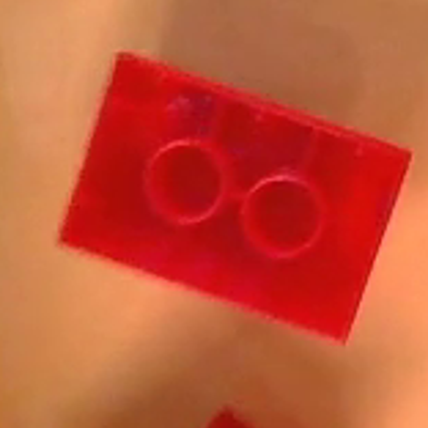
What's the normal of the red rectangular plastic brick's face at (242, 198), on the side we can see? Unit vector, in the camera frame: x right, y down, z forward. (-0.17, 0.09, -0.98)
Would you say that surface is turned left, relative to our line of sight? Yes
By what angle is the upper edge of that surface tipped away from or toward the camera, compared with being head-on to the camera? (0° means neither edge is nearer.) Toward the camera by 4 degrees
